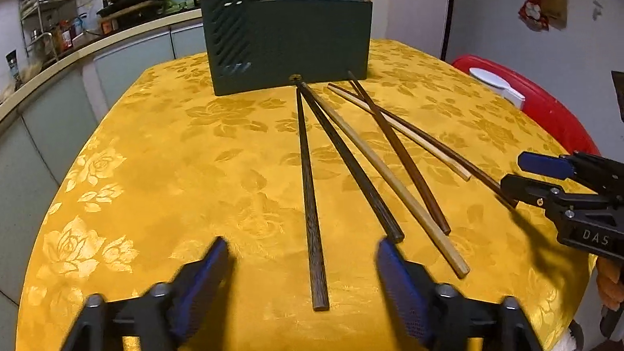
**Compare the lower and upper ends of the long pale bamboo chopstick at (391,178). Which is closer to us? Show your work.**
Ends: upper (306,88); lower (466,275)
Axis, lower to upper (right, down, forward): [-0.35, -0.62, 0.71]
Result: the lower end

